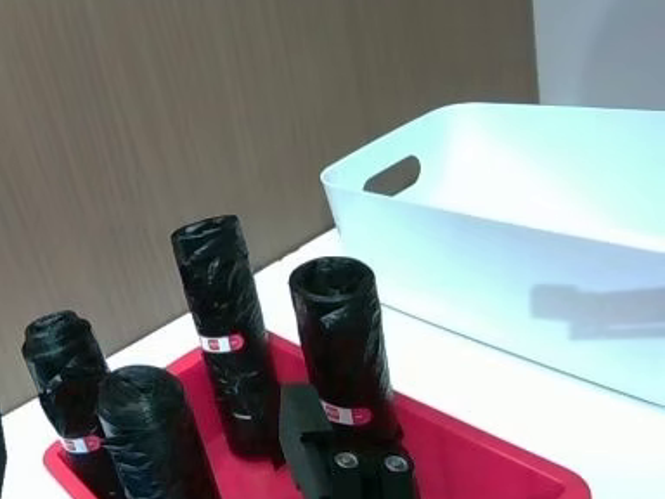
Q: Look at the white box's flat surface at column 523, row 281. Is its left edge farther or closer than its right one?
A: farther
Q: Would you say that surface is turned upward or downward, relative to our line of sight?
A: down
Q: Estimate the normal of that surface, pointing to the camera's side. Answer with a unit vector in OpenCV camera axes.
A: [-0.67, 0.53, -0.53]
